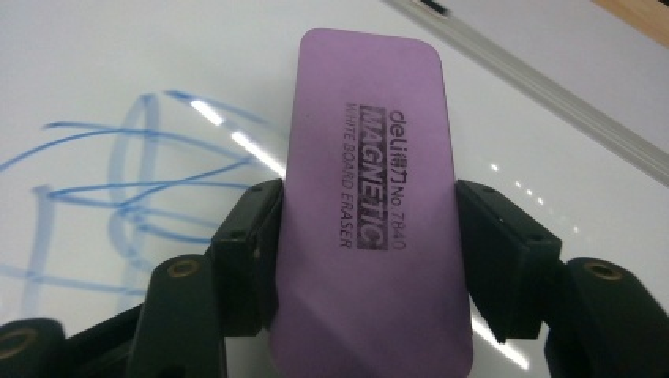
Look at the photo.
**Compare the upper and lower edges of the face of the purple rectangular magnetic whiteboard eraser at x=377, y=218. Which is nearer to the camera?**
The lower edge

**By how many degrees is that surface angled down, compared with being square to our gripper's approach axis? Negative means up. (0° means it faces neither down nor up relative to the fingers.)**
-34

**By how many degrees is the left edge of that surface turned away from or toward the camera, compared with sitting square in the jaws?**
4 degrees toward the camera

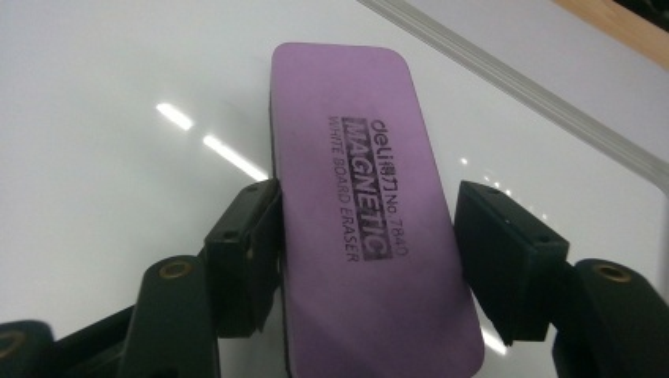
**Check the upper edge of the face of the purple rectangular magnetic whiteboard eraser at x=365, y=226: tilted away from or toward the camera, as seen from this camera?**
Away from the camera

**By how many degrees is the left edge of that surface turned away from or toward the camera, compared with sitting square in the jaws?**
8 degrees toward the camera

